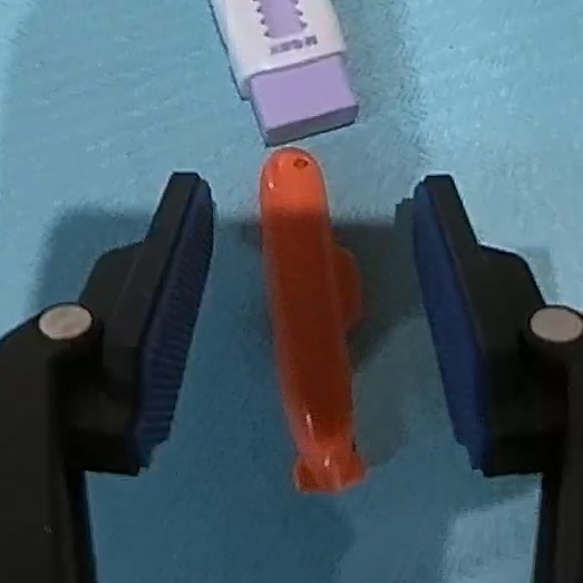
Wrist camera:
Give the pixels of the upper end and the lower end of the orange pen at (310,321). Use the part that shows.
(290,148) and (331,492)

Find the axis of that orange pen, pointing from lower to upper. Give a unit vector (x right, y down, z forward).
(-0.10, -0.99, 0.09)

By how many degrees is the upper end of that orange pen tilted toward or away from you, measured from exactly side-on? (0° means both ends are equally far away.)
3 deg away

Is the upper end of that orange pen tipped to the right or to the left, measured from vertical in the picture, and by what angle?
7 deg left

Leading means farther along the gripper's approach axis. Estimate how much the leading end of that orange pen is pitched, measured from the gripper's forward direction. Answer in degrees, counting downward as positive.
-47

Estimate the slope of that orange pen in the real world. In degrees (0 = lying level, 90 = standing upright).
2 deg

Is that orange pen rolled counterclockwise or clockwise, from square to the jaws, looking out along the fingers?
CCW

